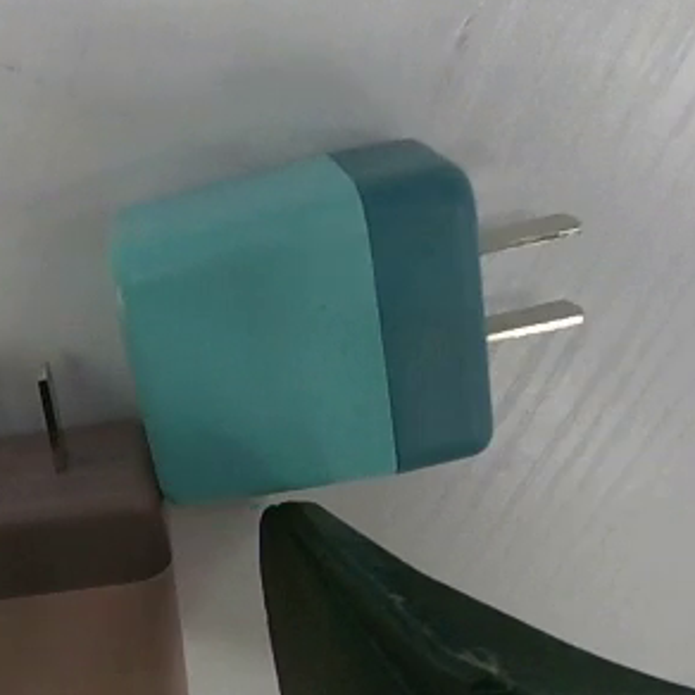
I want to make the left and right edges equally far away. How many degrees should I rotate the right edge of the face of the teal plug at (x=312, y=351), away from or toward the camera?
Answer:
turn it 6° toward the camera
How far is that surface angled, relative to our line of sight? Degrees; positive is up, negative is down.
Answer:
-18
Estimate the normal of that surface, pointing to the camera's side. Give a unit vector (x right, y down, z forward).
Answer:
x=0.14, y=0.30, z=-0.94
